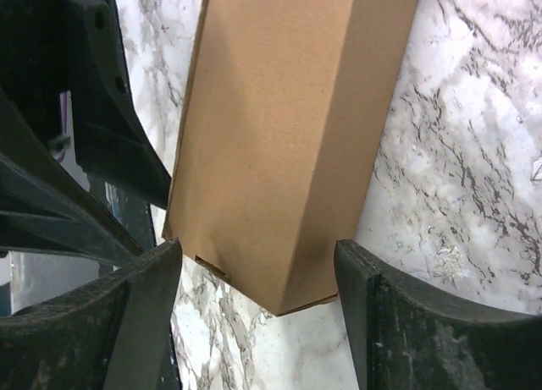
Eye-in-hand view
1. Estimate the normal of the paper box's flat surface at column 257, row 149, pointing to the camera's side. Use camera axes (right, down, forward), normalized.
[-0.65, -0.04, -0.76]
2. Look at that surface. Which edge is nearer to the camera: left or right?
right
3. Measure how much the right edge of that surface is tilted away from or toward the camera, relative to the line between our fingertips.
41 deg toward
